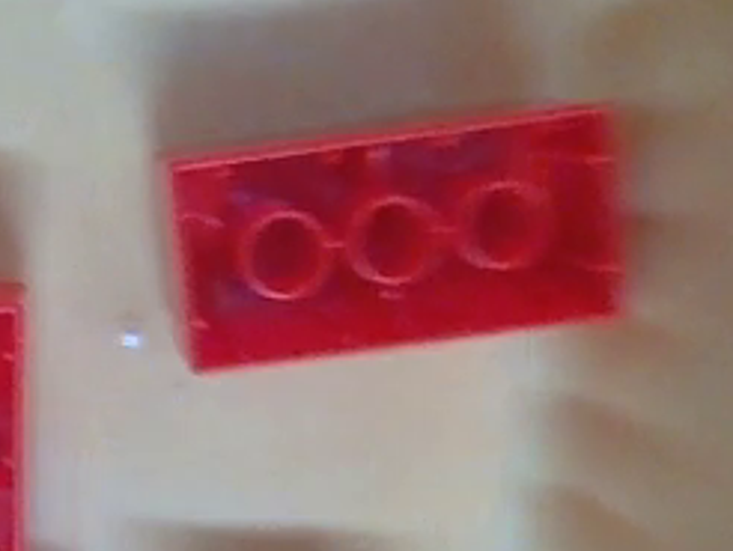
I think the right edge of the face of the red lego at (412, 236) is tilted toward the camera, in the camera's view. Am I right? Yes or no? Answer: No.
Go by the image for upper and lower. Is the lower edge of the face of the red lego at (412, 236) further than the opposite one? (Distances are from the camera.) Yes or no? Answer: Yes.
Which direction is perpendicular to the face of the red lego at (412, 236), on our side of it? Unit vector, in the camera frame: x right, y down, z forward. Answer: x=0.26, y=0.17, z=-0.95
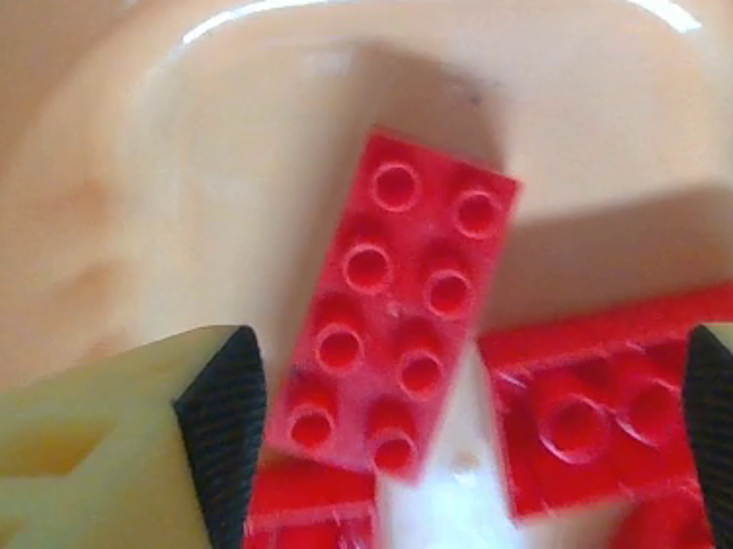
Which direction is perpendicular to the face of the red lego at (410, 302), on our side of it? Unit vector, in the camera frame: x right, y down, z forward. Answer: x=-0.03, y=0.24, z=-0.97
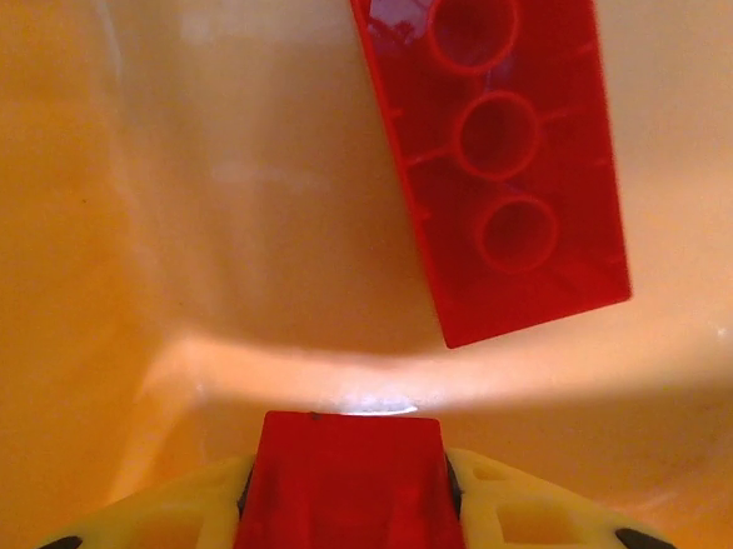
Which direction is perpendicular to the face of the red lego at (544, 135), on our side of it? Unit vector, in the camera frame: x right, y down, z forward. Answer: x=-0.01, y=0.32, z=-0.95
